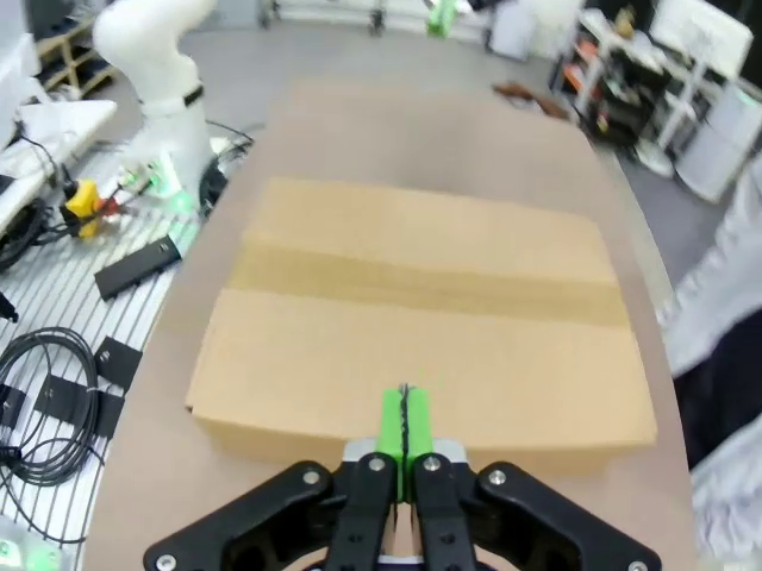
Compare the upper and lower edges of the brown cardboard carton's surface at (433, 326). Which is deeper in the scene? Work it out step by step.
Normal (right, down, forward): (0.09, -0.63, -0.77)
Result: upper
